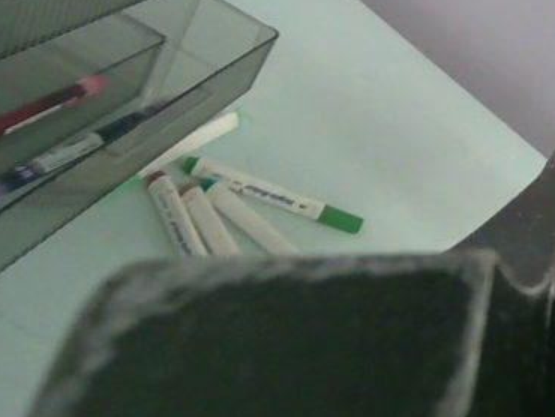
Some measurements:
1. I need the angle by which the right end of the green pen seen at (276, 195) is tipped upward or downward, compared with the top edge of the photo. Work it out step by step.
Ends: right (361, 227); left (183, 159)
Result: down by 21°
